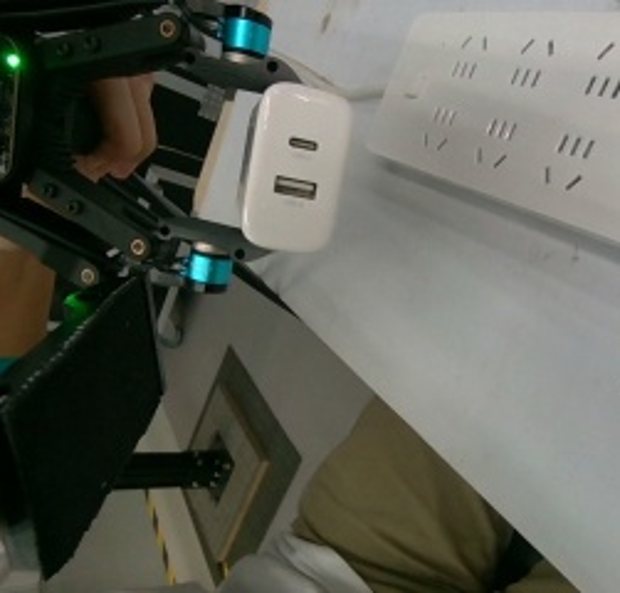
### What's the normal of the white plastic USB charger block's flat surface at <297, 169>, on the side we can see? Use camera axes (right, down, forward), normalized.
[0.07, 0.26, -0.96]

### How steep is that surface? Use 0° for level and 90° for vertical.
64°

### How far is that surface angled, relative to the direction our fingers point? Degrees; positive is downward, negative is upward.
-3

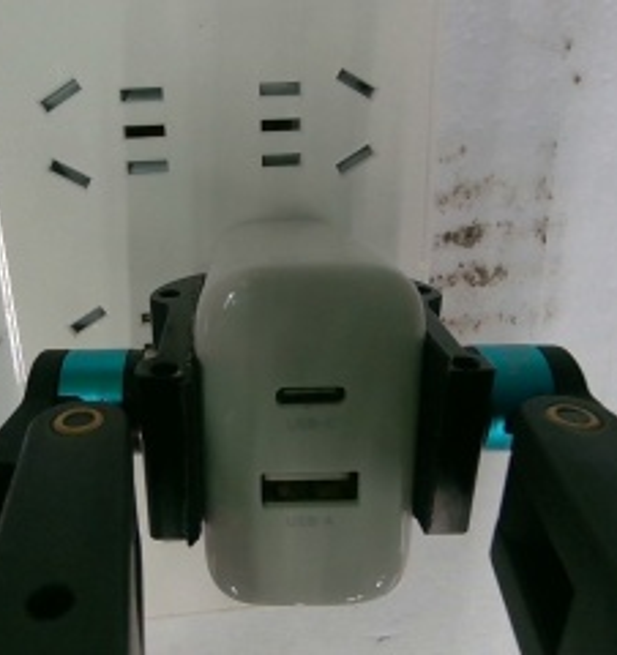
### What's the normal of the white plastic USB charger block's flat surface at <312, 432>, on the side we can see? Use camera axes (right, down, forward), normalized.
[0.14, 0.20, -0.97]

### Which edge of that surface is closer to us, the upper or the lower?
the upper edge

